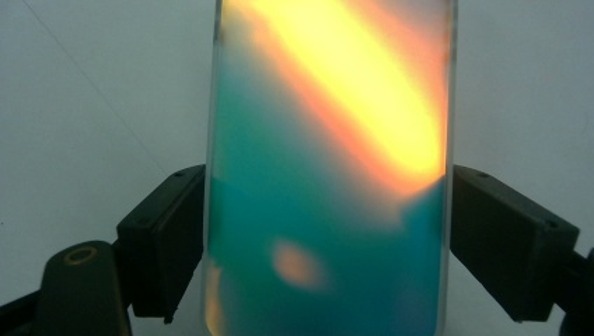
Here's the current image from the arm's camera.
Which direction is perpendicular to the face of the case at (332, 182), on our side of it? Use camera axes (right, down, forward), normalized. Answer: x=-0.01, y=0.00, z=-1.00
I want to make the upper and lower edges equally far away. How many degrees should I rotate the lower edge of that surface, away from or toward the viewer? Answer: Turn it toward the viewer by 3°.
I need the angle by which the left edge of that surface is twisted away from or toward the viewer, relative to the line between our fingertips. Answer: Away by 1°.
